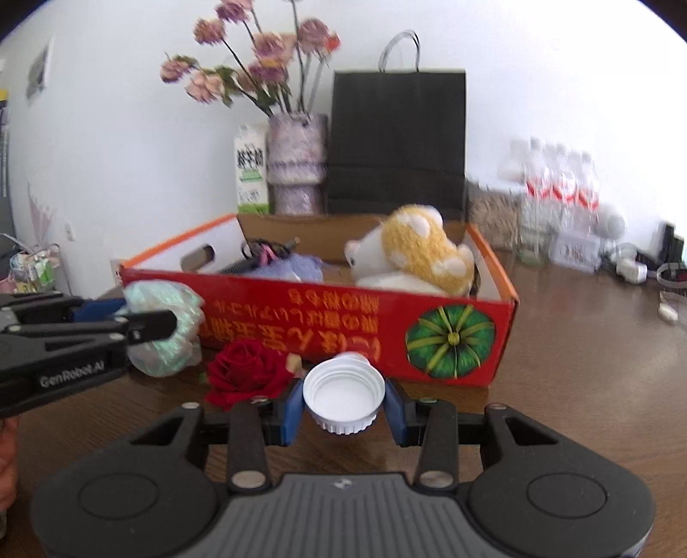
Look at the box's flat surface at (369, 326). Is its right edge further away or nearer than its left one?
Nearer
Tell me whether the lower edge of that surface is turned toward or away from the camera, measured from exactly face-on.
Away from the camera
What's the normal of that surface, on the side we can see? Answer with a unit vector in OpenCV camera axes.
[-0.22, 0.40, -0.89]
